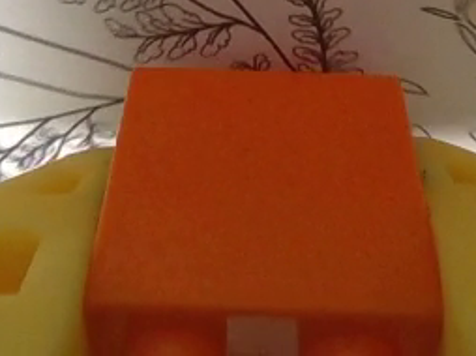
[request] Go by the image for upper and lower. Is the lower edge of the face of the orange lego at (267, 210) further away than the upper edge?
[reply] no
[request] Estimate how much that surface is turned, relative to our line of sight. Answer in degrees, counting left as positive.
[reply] -2
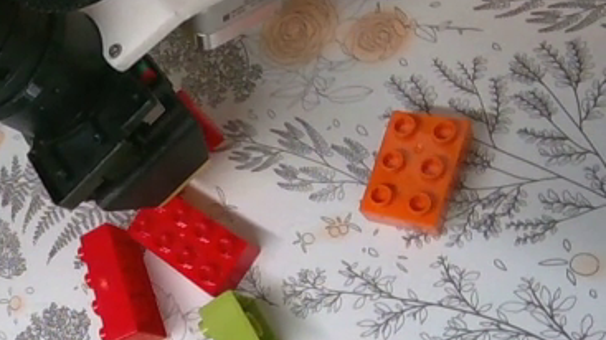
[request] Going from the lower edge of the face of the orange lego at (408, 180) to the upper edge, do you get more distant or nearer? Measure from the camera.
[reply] more distant
